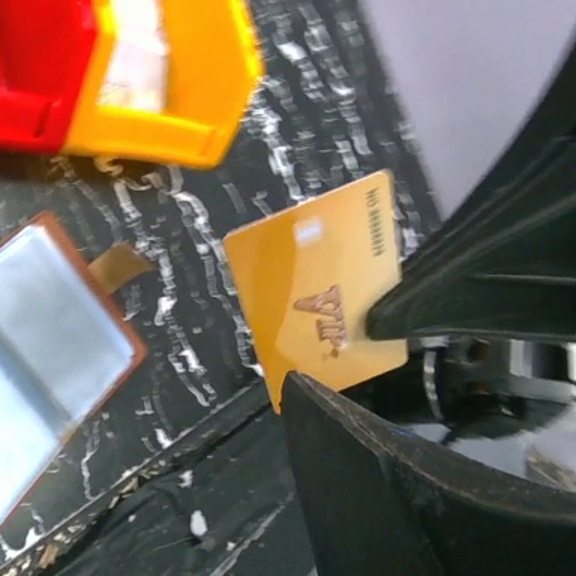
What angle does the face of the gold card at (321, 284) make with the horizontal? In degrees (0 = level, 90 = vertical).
50 degrees.
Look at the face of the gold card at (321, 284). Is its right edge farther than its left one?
Yes.
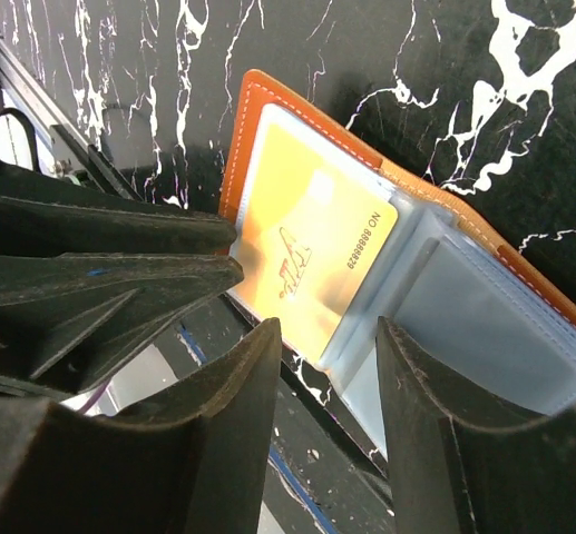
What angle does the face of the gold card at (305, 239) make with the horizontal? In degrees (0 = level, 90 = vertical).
10 degrees.
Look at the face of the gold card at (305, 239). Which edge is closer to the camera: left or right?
The right edge.
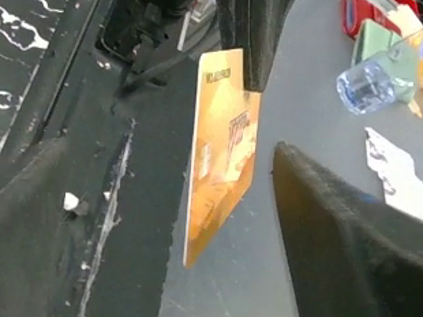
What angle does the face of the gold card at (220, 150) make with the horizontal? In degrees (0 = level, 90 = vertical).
43 degrees.
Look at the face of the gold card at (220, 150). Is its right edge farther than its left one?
Yes.
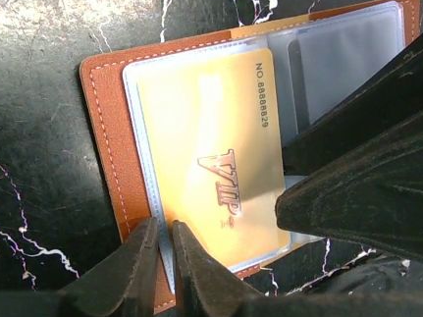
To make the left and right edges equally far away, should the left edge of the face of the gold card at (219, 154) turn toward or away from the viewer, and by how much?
Turn it 27 degrees away from the viewer.
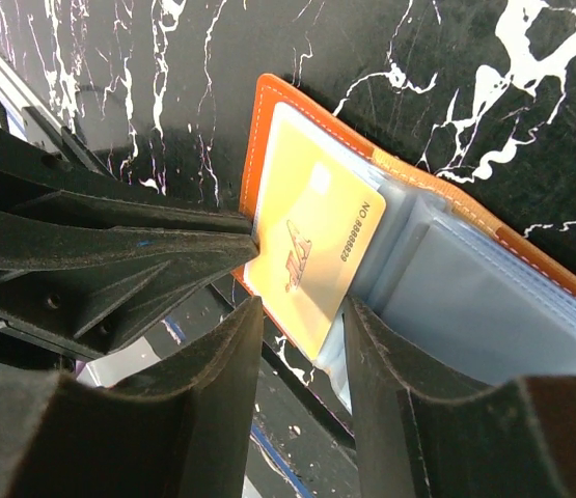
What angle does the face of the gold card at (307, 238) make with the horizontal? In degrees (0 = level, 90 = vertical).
7 degrees.
